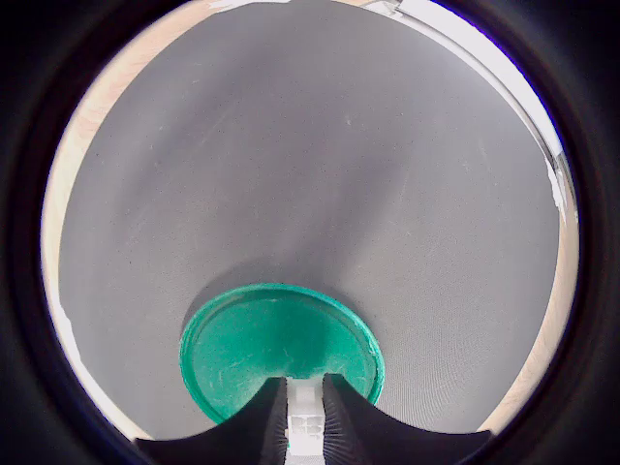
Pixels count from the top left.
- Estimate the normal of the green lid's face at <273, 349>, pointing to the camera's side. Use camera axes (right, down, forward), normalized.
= x=0.06, y=-0.09, z=-0.99
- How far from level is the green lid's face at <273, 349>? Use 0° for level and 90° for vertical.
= 1°
